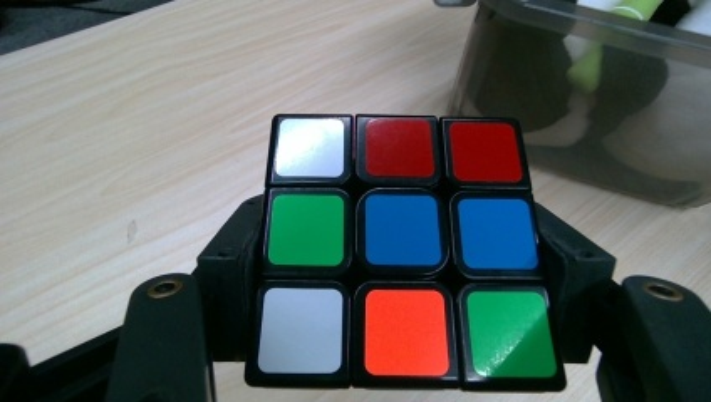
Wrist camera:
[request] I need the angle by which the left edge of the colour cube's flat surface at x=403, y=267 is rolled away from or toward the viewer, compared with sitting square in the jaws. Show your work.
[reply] Normal (right, down, forward): (-0.02, -0.41, -0.91)
Line between the fingertips: (1.00, 0.00, 0.00)
Result: 1 degree away
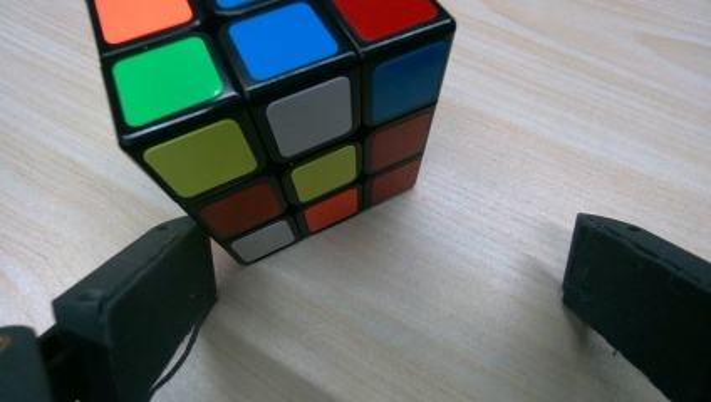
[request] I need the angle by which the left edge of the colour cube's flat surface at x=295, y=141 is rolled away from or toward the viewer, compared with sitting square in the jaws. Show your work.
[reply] Normal (right, down, forward): (0.45, 0.78, -0.43)
Line between the fingertips: (1.00, 0.01, 0.01)
Result: 27 degrees toward
